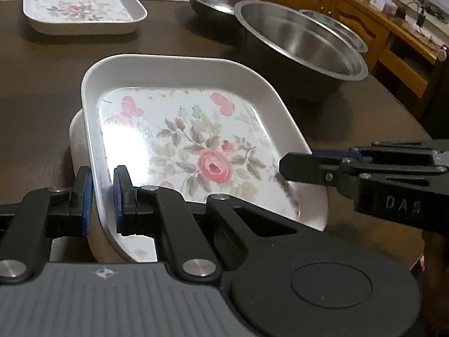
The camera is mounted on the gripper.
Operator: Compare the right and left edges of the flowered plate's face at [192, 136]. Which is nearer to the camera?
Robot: Left
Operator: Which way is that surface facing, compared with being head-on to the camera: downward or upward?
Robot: Up
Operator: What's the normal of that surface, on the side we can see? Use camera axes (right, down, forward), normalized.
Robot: (0.41, -0.53, -0.74)
